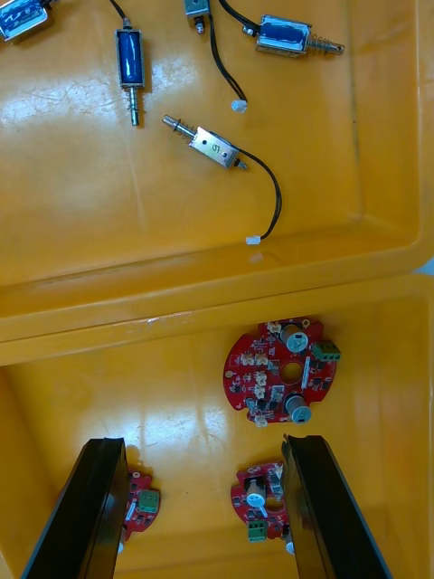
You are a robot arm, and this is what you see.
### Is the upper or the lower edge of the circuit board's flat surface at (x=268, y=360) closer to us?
Upper.

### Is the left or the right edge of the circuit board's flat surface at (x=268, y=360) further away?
Right.

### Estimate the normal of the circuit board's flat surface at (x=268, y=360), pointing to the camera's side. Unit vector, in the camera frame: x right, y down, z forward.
[0.19, 0.30, -0.94]

